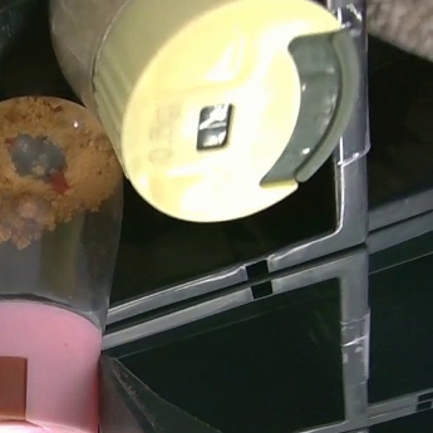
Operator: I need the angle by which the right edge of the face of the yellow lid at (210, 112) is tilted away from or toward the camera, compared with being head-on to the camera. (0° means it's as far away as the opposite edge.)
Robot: away from the camera by 20 degrees
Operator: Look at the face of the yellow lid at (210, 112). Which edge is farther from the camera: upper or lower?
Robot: the lower edge
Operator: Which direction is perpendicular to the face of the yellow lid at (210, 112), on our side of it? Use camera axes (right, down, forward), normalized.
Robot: (0.32, 0.50, -0.81)
